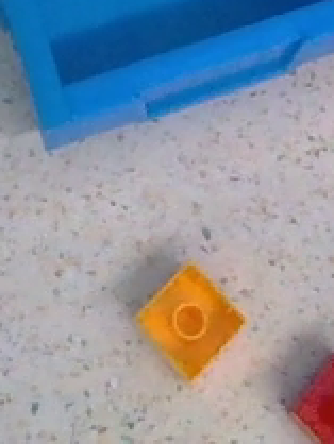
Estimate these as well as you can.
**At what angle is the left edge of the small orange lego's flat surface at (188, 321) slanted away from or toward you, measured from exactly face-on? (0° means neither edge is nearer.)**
Toward me by 8 degrees

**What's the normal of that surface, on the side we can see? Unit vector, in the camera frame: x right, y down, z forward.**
x=0.11, y=-0.07, z=-0.99

